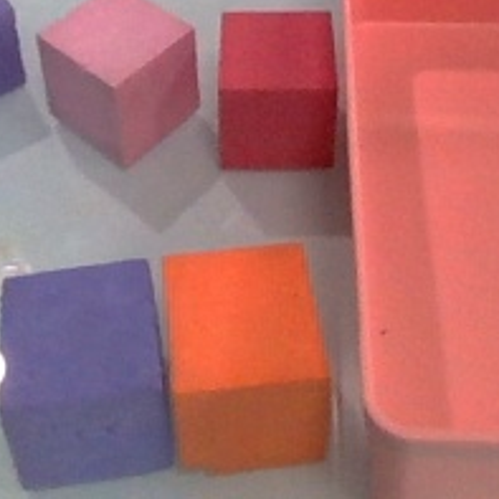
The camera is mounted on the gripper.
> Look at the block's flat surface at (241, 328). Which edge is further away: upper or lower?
upper
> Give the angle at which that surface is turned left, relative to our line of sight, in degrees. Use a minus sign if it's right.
2
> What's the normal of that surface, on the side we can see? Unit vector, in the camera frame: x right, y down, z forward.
[-0.02, -0.59, -0.81]
